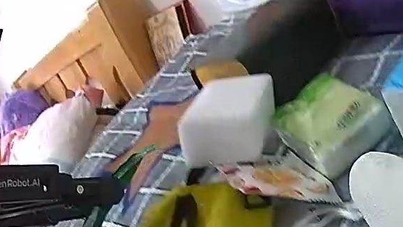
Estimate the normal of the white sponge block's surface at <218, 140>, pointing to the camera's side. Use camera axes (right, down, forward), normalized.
x=-0.38, y=0.19, z=-0.91
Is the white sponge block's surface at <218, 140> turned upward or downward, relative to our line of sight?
down
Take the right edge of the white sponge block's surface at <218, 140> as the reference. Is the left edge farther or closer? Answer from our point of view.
farther
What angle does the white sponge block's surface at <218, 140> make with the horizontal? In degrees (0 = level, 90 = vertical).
68 deg
